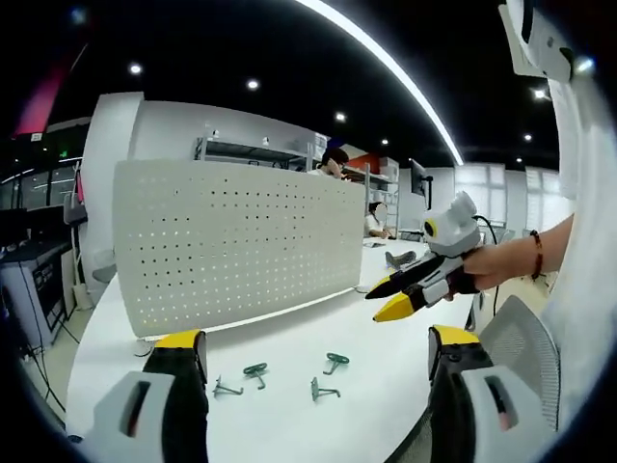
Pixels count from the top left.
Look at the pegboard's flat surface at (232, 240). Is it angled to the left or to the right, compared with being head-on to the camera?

Right

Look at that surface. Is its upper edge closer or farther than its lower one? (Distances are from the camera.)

Closer

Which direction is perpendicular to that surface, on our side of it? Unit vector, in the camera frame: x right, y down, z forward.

[0.63, 0.11, -0.77]

